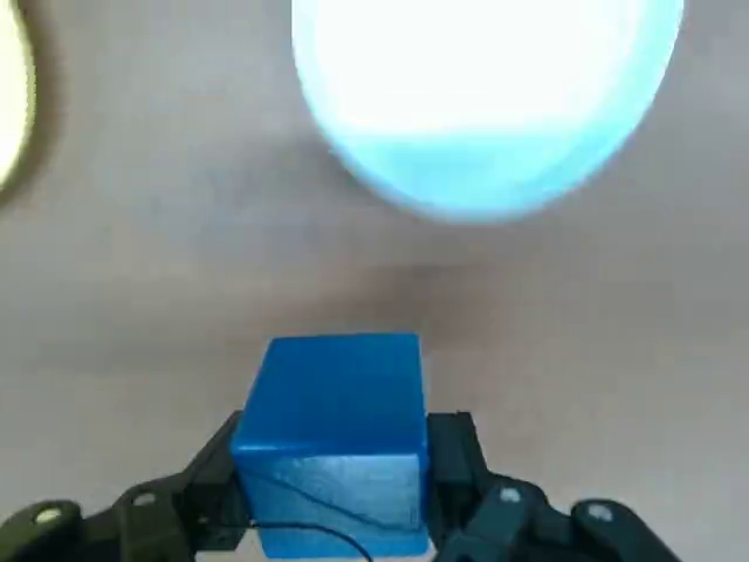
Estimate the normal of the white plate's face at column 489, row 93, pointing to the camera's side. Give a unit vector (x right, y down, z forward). [0.03, 0.33, -0.94]
